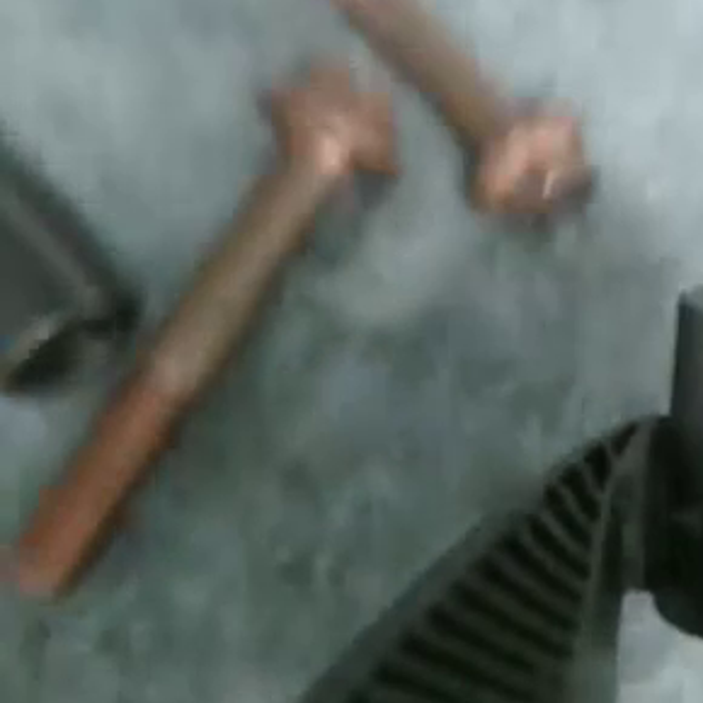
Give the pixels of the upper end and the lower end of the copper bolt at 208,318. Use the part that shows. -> 366,81 and 30,593
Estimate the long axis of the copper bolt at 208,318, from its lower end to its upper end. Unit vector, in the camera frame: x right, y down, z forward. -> x=0.48, y=-0.87, z=0.11
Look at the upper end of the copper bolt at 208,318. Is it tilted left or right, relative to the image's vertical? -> right
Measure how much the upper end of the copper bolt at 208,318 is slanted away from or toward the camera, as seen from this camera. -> away by 5°
